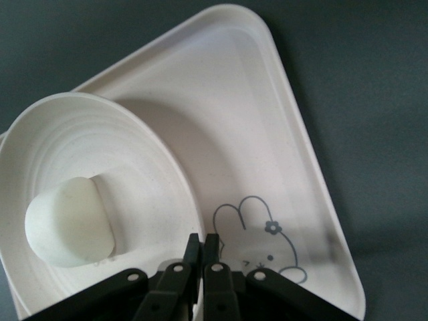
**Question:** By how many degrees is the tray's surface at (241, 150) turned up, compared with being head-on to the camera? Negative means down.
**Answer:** -2

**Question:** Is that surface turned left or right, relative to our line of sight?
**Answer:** Left

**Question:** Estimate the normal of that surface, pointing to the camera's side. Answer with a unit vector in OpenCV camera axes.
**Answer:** (-0.37, 0.06, -0.93)

